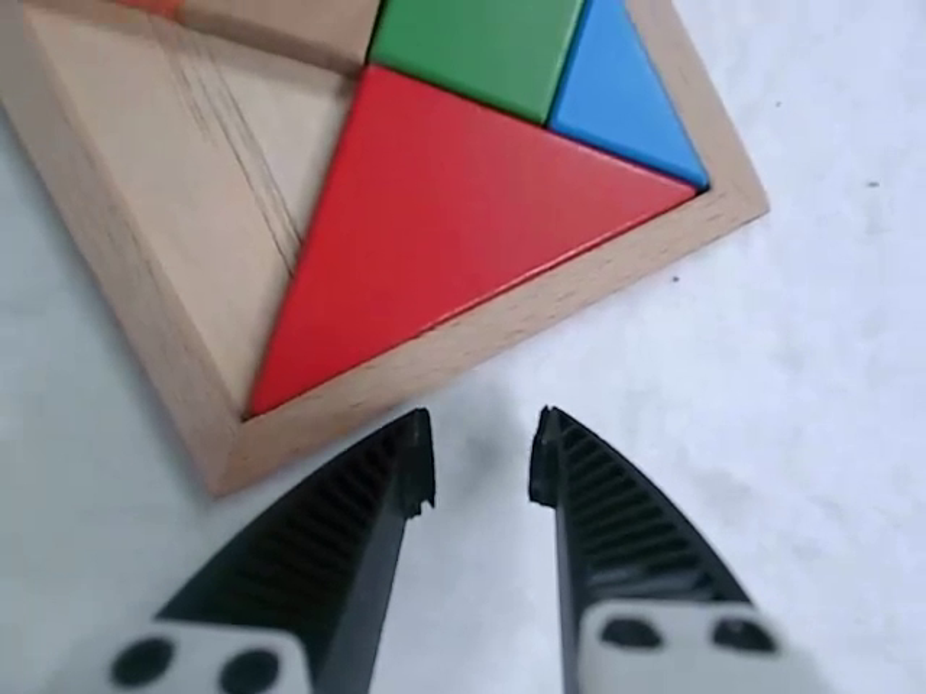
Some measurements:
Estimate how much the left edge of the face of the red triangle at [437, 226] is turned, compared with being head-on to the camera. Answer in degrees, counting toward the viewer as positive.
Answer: 3
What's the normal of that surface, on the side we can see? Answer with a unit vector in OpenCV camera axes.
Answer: x=0.08, y=0.03, z=-1.00
